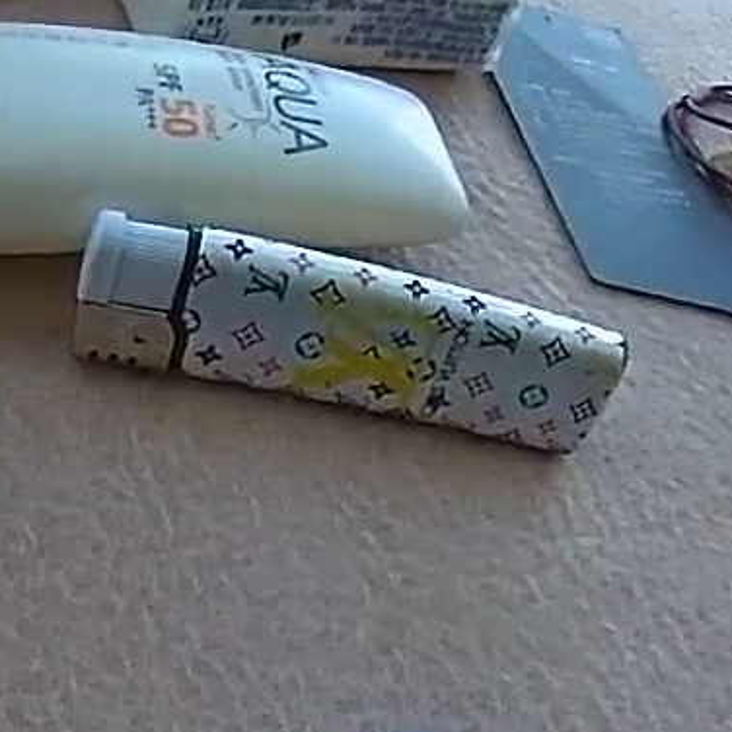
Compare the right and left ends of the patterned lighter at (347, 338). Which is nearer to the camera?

left

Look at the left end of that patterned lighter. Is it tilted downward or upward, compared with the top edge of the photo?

up

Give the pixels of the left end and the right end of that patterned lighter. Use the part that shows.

(75, 285) and (616, 407)

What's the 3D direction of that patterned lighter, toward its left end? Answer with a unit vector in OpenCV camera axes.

x=-0.94, y=-0.22, z=-0.27

